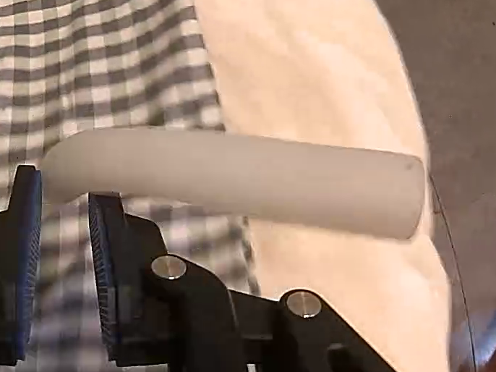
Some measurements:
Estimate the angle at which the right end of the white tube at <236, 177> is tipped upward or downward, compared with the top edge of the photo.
Down by 8 degrees.

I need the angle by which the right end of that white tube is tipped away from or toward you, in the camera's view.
Toward by 2 degrees.

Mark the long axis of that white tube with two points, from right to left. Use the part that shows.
<426, 197> and <43, 144>

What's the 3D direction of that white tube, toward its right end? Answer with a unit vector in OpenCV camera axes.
x=0.99, y=0.15, z=0.00

